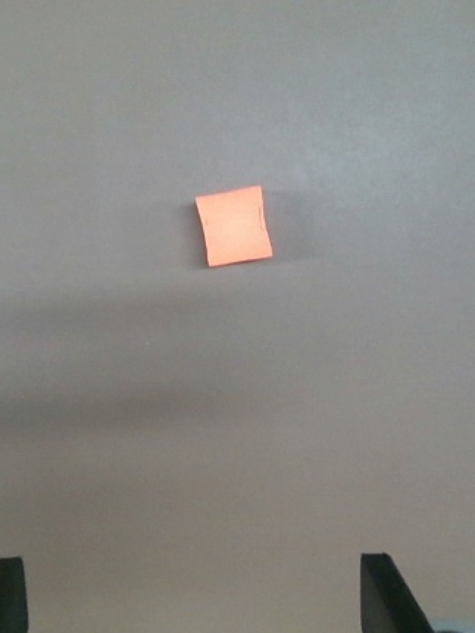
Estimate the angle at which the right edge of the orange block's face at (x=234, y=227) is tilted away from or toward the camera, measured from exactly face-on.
Toward by 5°.
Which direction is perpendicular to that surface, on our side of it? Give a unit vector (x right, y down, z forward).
(-0.08, 0.16, -0.98)
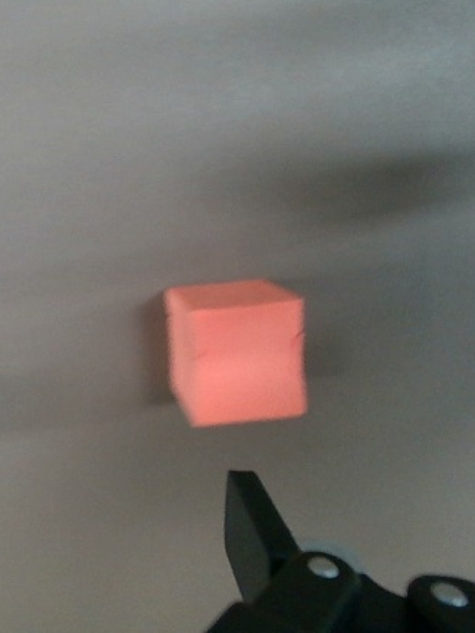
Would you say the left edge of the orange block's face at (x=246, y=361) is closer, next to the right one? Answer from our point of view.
Yes.
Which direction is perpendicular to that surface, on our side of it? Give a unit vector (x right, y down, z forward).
(0.28, 0.16, -0.95)
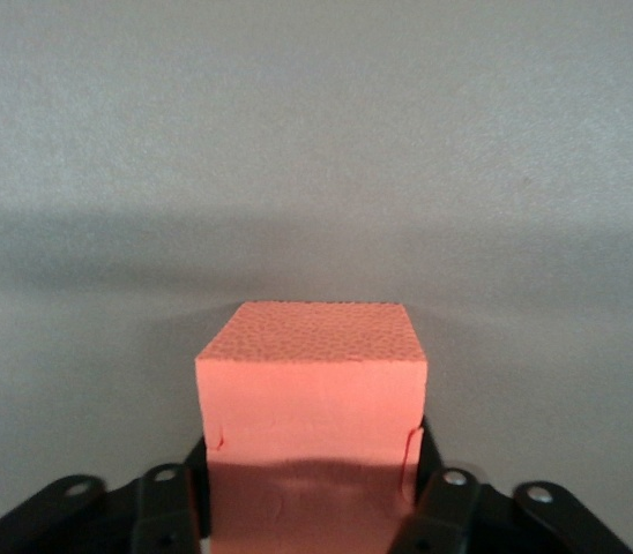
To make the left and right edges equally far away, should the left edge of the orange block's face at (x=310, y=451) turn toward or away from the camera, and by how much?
Turn it toward the camera by 4°.
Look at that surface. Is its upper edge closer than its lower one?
Yes.
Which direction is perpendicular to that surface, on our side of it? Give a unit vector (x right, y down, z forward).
(-0.05, 0.25, -0.97)
